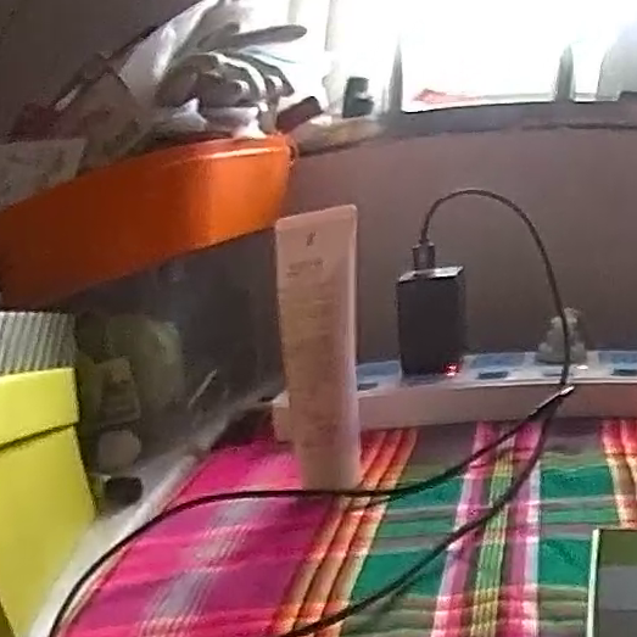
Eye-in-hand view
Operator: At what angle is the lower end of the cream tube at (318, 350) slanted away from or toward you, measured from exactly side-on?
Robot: Away from me by 7 degrees.
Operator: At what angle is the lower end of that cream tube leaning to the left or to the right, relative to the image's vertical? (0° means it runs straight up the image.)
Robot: To the right by 3 degrees.
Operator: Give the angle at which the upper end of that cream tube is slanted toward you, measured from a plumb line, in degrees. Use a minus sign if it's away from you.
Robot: -6
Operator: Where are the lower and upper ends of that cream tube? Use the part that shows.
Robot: (330, 492) and (317, 209)
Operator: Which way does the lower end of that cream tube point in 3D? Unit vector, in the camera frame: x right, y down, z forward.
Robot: (0.10, 0.99, 0.07)
